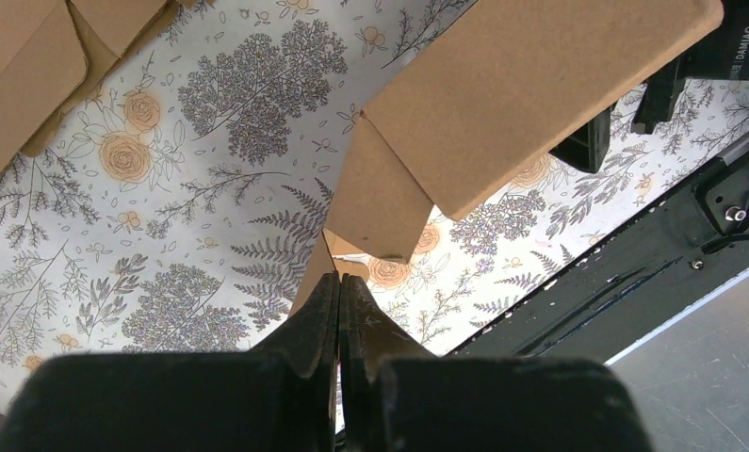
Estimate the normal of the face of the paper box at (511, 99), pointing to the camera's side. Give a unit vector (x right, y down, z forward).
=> x=-0.37, y=-0.01, z=-0.93
